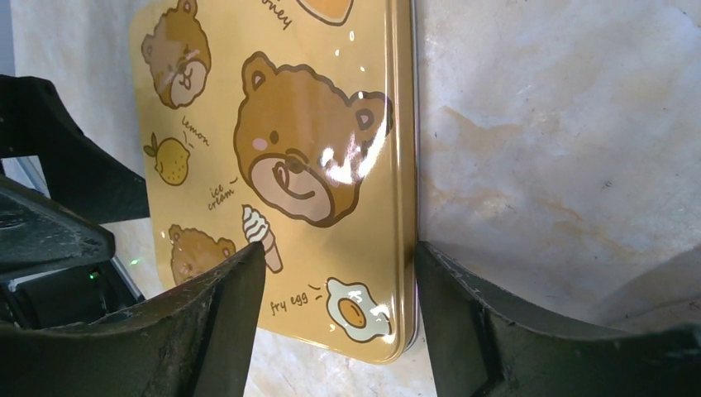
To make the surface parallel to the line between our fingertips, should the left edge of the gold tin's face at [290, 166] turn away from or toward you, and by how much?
Turn it 33° toward me
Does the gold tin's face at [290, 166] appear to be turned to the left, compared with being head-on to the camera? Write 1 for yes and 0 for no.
1
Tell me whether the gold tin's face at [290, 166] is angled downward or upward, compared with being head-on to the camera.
Downward
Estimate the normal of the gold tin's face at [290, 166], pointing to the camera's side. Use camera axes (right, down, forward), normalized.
[-0.53, 0.19, -0.82]
